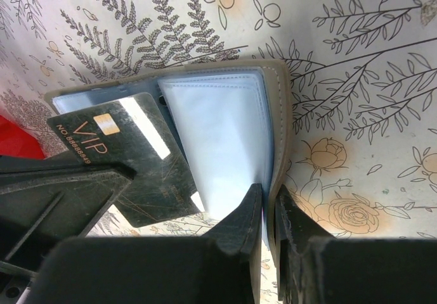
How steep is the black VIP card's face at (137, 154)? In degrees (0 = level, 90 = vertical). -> 37 degrees.
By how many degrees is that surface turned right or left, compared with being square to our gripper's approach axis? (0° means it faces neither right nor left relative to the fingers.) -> 11 degrees right.
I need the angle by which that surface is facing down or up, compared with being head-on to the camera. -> 33 degrees down.
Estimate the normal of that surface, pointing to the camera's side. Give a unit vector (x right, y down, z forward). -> [0.02, 0.52, -0.85]
